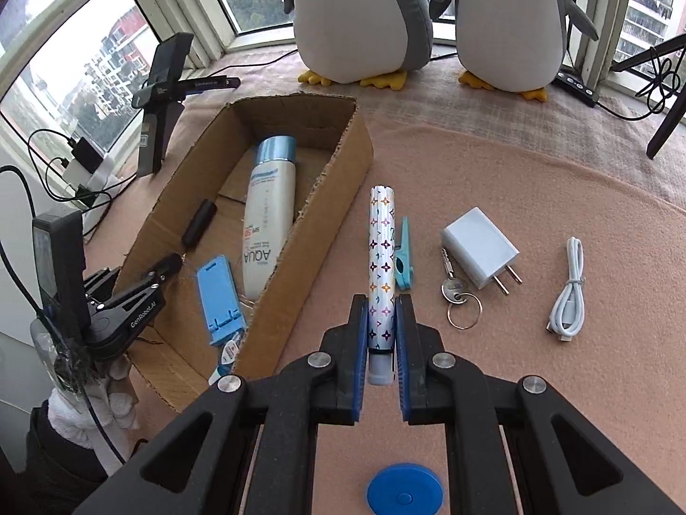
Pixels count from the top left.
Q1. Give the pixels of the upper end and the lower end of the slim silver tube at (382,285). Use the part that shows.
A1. (382,185) and (381,385)

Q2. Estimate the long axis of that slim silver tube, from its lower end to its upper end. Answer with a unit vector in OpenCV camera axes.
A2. [0.05, -0.95, 0.31]

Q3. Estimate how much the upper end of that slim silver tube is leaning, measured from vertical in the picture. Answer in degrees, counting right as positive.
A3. 0

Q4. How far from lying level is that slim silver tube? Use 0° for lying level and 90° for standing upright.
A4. 3°

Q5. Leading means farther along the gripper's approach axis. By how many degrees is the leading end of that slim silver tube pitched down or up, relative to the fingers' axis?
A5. 51° up

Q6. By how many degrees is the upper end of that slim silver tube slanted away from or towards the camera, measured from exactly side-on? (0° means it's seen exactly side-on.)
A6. 15° away from the camera

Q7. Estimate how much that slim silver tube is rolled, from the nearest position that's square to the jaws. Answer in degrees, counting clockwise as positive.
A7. 0

